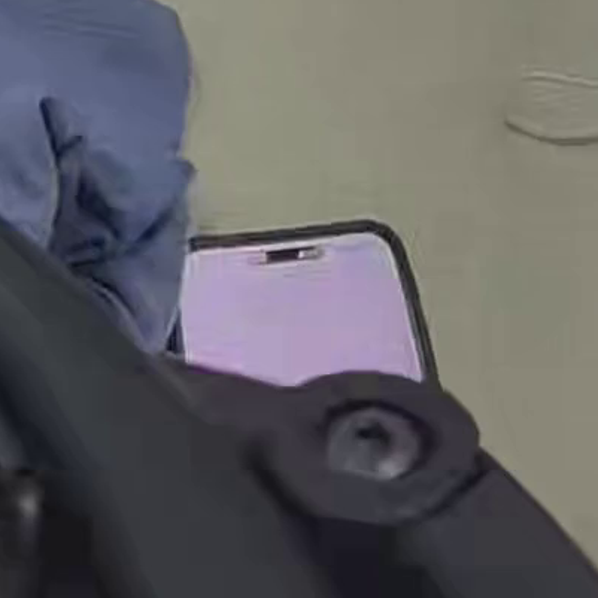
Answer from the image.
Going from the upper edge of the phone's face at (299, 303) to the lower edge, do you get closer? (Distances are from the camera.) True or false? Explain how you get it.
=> Normal (right, down, forward): x=0.41, y=-0.42, z=-0.81
Result: true
